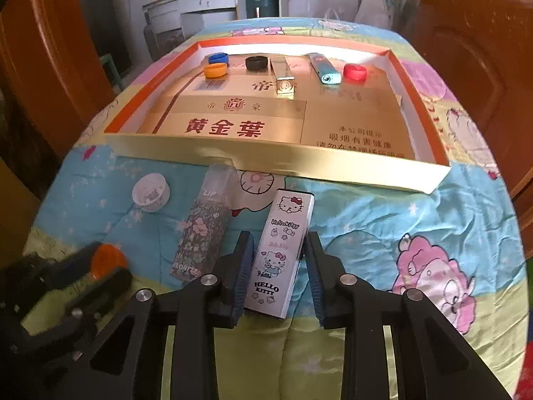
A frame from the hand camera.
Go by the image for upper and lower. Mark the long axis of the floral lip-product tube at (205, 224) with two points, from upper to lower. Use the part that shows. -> (225, 165) and (187, 284)
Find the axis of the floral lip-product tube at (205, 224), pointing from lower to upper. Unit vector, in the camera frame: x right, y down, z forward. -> (0.17, -0.85, 0.50)
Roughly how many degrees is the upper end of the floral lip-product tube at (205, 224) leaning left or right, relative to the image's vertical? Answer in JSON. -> {"direction": "right", "degrees": 18}
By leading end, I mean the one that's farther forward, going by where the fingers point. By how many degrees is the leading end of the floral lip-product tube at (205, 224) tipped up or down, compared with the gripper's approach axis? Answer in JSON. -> {"direction": "up", "degrees": 39}
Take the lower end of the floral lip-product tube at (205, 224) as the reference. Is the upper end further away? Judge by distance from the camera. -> yes
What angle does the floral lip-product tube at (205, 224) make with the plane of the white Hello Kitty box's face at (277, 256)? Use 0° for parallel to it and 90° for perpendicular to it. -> 0°
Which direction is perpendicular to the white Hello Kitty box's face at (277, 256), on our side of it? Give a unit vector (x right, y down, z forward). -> (-0.10, -0.52, -0.85)
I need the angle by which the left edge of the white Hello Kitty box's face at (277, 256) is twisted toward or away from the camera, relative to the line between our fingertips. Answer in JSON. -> {"direction": "away", "degrees": 3}
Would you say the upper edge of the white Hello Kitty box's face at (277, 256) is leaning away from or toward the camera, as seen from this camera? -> away
